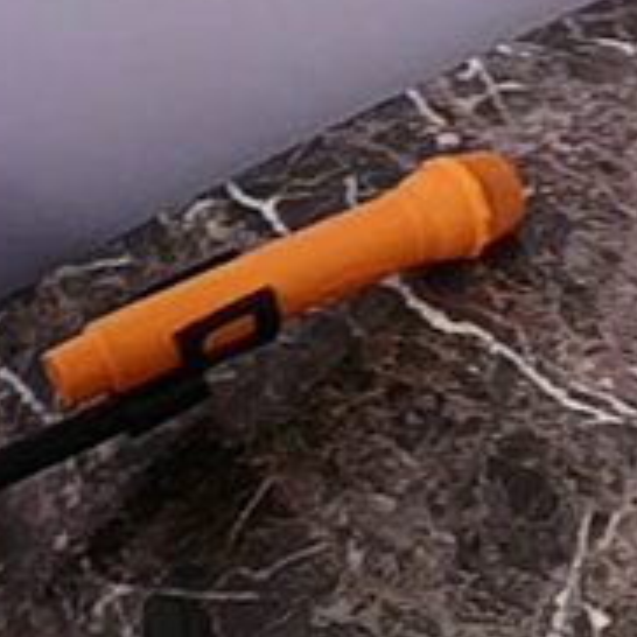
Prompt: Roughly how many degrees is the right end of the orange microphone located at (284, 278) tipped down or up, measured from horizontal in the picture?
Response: Up by 23 deg.

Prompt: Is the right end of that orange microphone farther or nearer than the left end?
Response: Farther.

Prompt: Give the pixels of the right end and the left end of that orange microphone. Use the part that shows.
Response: (522, 182) and (49, 379)

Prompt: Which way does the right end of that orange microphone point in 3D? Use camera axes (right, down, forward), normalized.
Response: [0.85, -0.37, 0.39]

